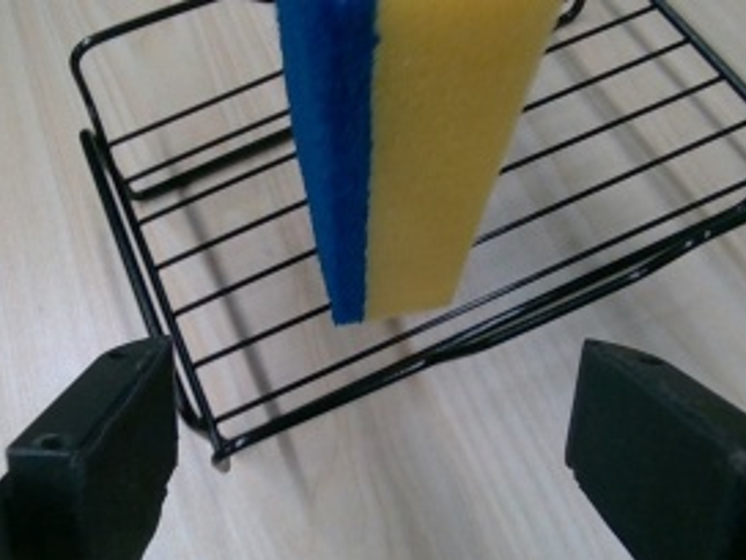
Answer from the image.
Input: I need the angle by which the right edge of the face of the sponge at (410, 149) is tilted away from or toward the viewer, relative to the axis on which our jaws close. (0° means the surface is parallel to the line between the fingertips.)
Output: 8° away
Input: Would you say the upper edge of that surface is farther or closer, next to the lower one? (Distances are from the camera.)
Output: Closer
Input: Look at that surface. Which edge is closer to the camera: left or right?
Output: Left
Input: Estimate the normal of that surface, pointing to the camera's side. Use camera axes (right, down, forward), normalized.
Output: [0.18, 0.88, -0.44]
